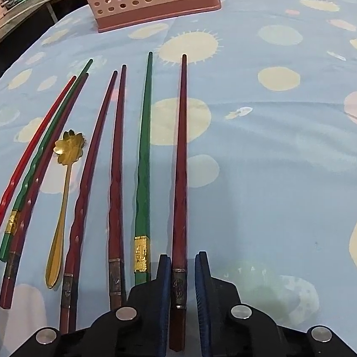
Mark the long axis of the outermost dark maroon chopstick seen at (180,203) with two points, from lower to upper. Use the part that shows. (178,351) and (184,55)
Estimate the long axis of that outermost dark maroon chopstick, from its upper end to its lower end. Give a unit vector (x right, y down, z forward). x=-0.02, y=0.83, z=-0.56
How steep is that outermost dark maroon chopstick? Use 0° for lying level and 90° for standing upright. 0 degrees.
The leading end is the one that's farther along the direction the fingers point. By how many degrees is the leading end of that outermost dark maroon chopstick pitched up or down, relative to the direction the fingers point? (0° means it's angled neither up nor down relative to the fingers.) Up by 45 degrees.
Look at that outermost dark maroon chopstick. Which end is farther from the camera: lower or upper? The upper end.
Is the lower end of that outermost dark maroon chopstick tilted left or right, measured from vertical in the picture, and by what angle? Left by 1 degree.
